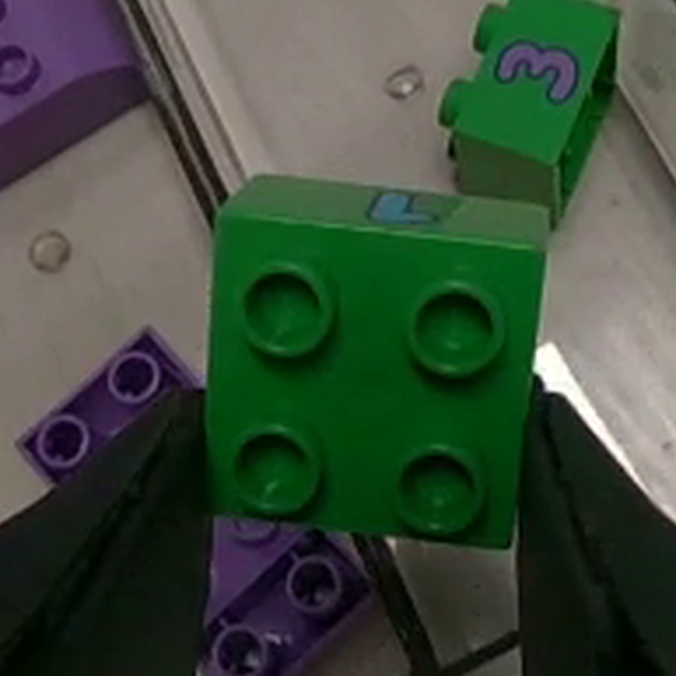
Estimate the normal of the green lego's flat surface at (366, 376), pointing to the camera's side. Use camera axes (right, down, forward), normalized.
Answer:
[-0.15, 0.25, -0.96]
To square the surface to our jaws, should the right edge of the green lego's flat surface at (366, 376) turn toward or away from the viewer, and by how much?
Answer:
Turn it 5 deg away from the viewer.
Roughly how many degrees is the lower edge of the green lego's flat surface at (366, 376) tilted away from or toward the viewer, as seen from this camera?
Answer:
17 deg away from the viewer.
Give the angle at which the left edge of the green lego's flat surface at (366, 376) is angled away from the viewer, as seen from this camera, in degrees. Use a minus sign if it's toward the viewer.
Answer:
8
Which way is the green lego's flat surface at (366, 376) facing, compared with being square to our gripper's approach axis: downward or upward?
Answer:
Upward.
